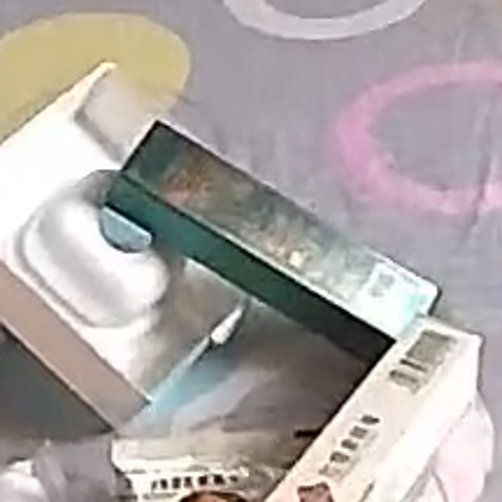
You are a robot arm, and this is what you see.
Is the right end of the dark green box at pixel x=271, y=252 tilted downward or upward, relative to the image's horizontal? Downward
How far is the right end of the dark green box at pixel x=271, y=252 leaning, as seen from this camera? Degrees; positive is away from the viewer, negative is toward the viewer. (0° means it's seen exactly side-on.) -1
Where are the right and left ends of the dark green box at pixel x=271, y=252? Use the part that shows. x=424, y=341 and x=119, y=161
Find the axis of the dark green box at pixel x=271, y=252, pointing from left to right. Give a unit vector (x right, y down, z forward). [0.86, 0.51, -0.03]
